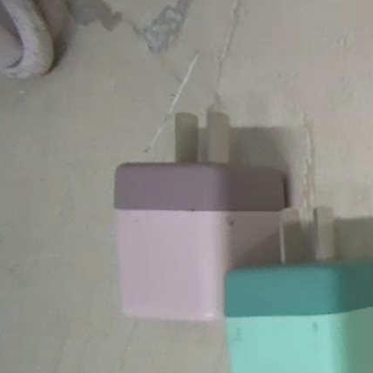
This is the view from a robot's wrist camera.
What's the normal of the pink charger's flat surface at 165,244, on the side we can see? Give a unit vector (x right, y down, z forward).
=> [-0.78, -0.01, -0.62]
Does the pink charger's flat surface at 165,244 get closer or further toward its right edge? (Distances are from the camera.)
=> Closer
